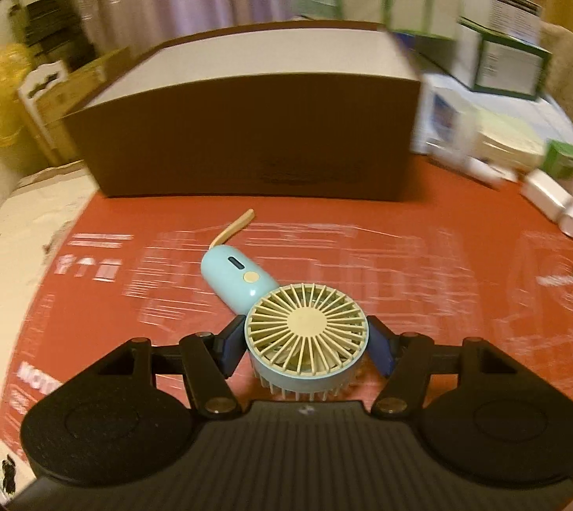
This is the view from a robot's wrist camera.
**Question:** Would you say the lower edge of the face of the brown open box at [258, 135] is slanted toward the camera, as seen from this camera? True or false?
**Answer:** False.

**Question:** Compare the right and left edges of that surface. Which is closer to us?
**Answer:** Right.

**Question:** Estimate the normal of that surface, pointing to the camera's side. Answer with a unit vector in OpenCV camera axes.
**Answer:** (-0.15, 0.82, -0.55)

